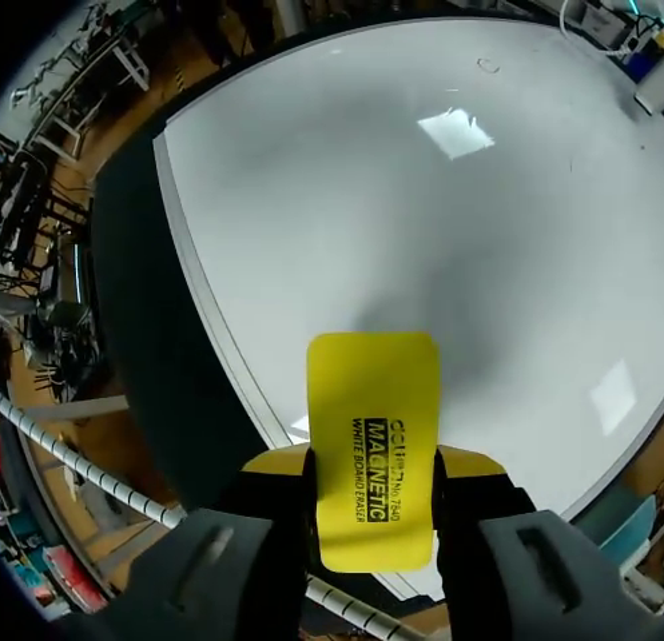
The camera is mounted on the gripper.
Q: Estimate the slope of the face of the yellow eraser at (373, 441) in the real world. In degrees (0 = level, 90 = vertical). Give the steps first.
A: Normal (right, down, forward): [-0.13, -0.21, -0.97]
Up: [-0.16, -0.11, -0.98]
Result: 6°
